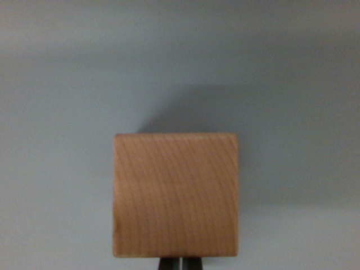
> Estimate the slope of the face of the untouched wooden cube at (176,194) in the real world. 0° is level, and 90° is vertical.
2°
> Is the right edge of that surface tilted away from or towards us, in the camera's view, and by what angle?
2° towards us
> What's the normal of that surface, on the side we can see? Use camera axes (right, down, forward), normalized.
[-0.03, -0.01, -1.00]
